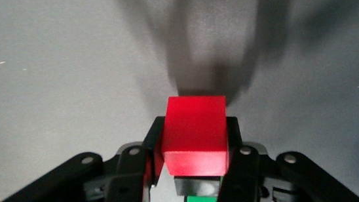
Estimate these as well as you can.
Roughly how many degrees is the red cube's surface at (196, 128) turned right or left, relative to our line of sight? Left by 5 degrees
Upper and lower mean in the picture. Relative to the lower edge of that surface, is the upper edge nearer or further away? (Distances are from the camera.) Further away
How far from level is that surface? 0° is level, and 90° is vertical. 80 degrees
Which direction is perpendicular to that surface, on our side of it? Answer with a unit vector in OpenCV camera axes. (-0.13, -0.48, -0.87)
